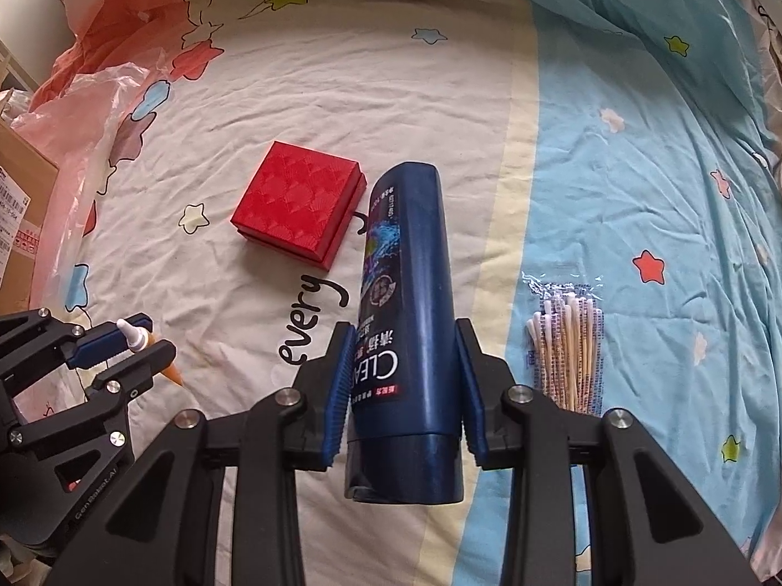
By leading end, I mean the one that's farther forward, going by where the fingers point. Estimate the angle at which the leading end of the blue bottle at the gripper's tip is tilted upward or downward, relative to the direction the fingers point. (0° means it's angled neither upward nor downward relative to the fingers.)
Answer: 35° up
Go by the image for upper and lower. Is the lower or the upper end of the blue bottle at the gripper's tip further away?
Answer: upper
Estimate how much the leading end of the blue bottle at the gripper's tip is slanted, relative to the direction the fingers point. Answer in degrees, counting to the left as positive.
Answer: 1
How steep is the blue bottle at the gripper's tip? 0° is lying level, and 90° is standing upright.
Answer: 21°
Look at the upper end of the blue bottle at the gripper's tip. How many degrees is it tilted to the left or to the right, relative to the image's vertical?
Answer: 1° left
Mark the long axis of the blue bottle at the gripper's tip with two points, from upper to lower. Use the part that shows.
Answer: (403, 162) and (408, 504)
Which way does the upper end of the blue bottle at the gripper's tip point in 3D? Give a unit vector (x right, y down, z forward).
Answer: (0.01, -0.85, 0.53)
